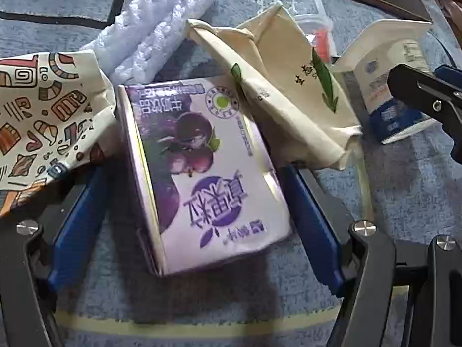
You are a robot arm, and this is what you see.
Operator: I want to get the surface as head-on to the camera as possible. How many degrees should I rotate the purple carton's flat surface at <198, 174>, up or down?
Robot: Turn it down by 16 degrees
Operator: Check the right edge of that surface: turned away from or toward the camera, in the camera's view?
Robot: Away
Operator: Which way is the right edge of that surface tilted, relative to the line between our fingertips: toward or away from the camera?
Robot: Away
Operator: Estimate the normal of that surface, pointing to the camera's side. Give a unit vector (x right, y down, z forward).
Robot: [0.31, -0.28, -0.91]
